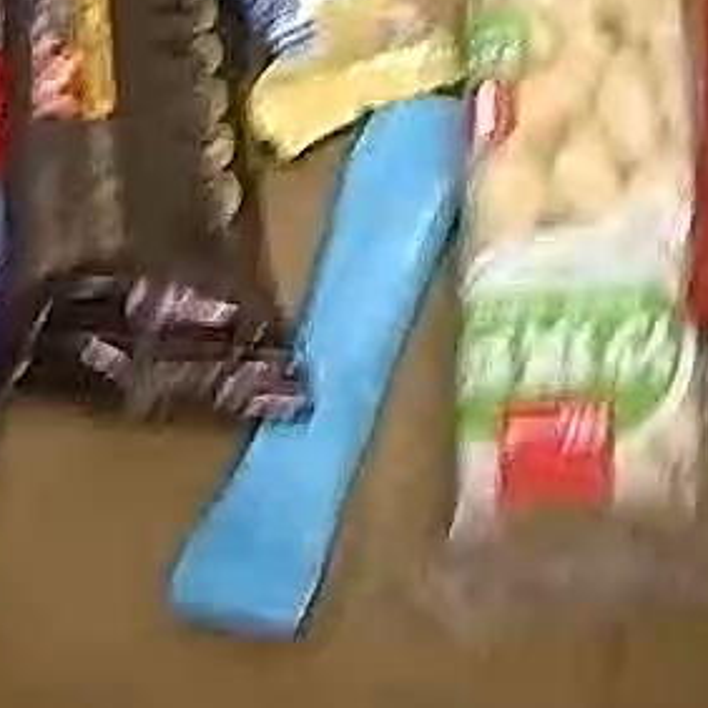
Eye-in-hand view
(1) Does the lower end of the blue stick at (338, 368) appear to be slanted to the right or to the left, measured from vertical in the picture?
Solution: left
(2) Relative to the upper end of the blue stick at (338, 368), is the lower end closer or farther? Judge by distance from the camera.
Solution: closer
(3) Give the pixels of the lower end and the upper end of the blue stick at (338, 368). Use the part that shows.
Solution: (237, 643) and (438, 91)
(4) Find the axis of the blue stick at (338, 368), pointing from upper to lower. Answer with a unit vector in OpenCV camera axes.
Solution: x=-0.30, y=0.85, z=-0.43
